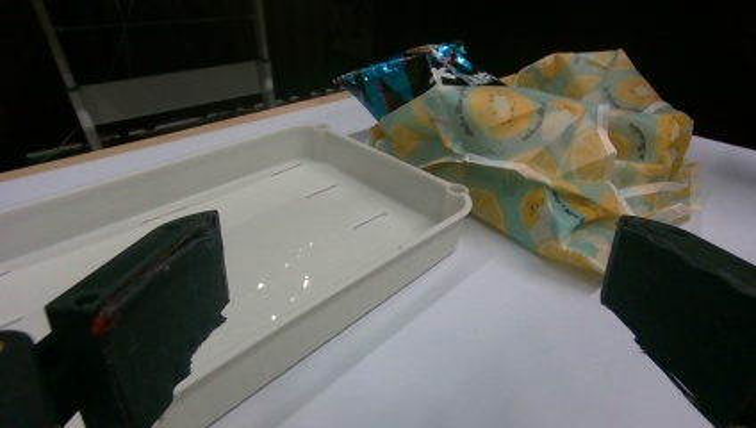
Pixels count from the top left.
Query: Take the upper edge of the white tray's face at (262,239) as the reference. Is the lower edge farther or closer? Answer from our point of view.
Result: closer
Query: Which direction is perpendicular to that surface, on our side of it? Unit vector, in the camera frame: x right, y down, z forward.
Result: x=0.04, y=-0.81, z=-0.58
